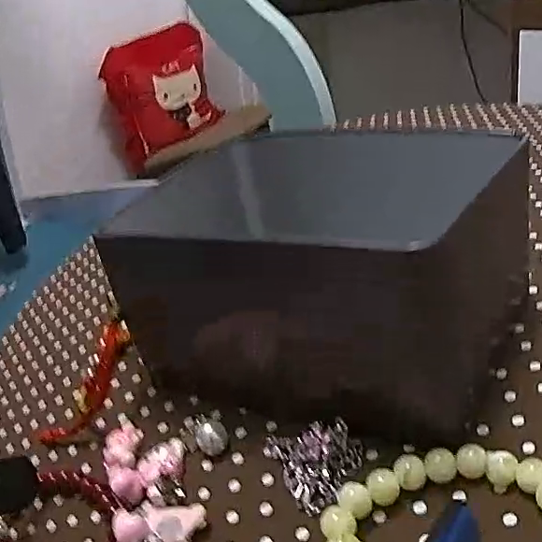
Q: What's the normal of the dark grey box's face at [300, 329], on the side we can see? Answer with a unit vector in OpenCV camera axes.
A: [-0.55, 0.51, -0.66]
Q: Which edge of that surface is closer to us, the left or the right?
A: Right
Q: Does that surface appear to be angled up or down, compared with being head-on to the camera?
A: Down
